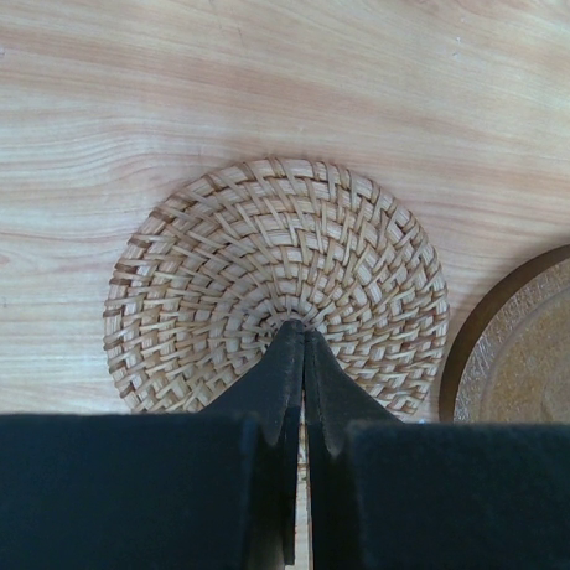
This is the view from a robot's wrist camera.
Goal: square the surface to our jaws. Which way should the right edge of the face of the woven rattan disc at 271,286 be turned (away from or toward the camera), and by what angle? Turn it toward the camera by 10°.
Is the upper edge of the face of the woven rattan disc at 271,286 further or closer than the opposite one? Closer.
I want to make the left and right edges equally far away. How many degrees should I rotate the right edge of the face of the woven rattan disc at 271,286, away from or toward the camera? Turn it toward the camera by 6°.
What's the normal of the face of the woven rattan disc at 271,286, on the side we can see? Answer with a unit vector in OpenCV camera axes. x=0.12, y=0.26, z=-0.96
